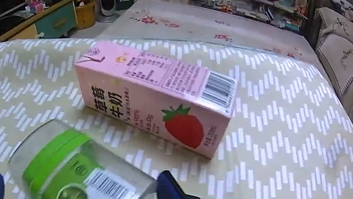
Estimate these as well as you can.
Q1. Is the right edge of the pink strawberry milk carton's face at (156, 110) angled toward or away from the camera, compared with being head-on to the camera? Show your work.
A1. Normal (right, down, forward): x=-0.35, y=0.59, z=-0.73
Result: Toward.

